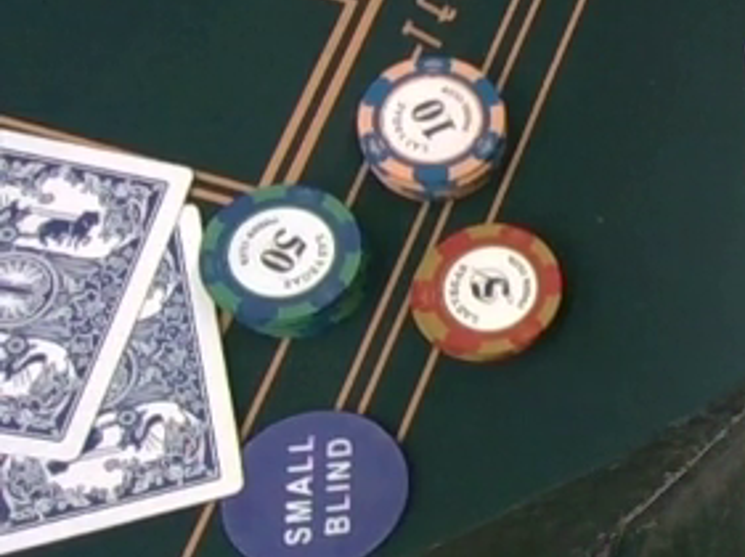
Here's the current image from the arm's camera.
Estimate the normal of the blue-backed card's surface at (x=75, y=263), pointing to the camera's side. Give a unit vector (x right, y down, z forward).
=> x=-0.29, y=-0.12, z=-0.95
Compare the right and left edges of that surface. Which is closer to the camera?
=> Right
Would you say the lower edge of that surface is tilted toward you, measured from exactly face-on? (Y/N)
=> Y
